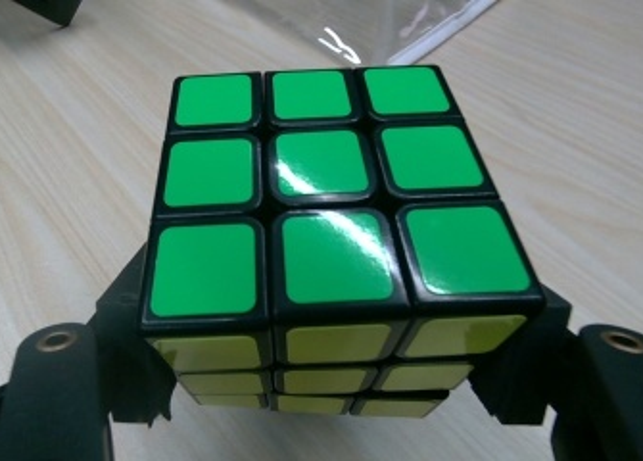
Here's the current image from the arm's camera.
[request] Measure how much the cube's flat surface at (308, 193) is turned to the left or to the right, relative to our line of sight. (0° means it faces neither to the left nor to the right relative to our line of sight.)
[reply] 1 degree right
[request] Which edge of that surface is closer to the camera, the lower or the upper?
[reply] Lower
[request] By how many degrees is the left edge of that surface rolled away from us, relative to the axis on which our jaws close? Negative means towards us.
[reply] 3
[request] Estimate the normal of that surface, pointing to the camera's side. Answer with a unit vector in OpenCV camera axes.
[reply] (0.05, -0.53, -0.85)
